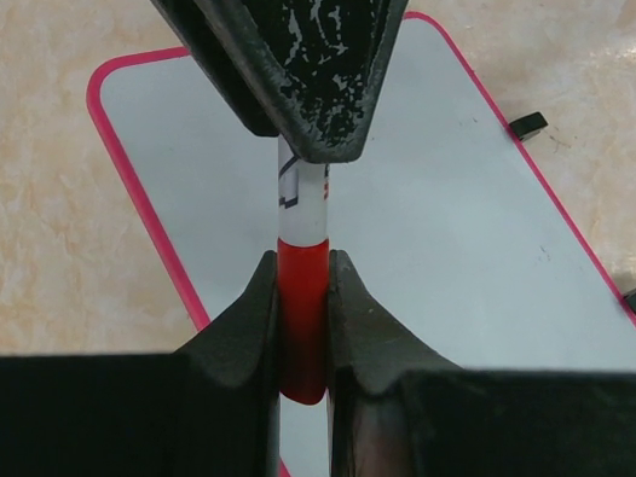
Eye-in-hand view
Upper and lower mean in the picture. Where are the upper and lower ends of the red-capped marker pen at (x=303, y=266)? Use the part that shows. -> (x=301, y=136) and (x=304, y=404)
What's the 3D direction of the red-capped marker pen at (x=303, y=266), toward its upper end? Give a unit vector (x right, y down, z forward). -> x=0.00, y=-0.92, z=-0.40
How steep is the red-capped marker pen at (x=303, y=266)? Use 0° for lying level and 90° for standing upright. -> 21°
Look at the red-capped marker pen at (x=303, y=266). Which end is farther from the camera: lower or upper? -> The lower end
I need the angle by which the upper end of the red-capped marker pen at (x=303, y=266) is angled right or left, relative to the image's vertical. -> 1° left
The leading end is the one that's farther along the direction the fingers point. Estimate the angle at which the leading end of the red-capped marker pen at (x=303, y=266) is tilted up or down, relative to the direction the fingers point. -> 59° up
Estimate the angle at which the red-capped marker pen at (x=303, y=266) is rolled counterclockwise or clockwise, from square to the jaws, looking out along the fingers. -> 1° counterclockwise
